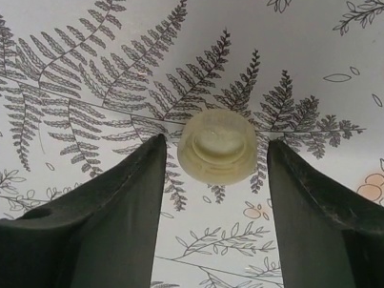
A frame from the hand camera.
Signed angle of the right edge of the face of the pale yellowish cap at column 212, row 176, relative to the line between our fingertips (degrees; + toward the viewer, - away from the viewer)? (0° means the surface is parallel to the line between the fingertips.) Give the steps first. Normal (right, down, forward): [-0.06, 0.55, -0.83]
Line between the fingertips: [1.00, 0.01, -0.08]
Result: 0
